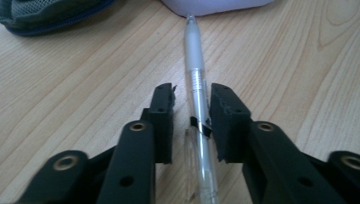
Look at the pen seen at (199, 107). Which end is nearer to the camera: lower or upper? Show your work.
Ends: upper (189, 15); lower (209, 203)
Axis, lower to upper (right, down, forward): x=-0.05, y=-0.90, z=0.43
Result: the lower end
